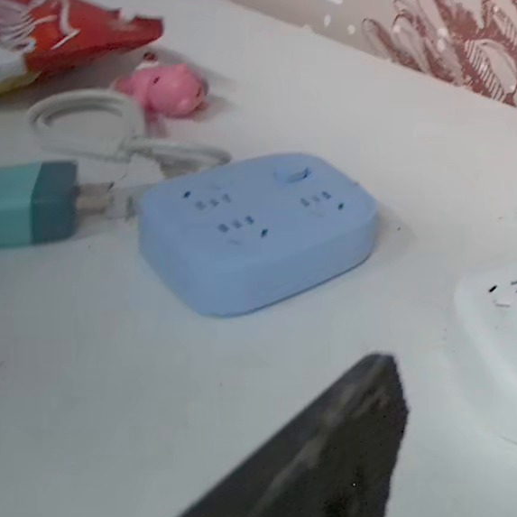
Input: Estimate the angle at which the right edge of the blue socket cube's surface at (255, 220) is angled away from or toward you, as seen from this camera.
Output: 0°
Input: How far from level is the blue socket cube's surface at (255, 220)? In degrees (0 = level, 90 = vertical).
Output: 0°
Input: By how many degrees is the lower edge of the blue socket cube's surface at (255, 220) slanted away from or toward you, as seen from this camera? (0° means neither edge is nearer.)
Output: Toward by 57°
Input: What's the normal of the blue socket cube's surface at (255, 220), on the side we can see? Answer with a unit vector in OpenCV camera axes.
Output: x=-0.01, y=-0.81, z=-0.58
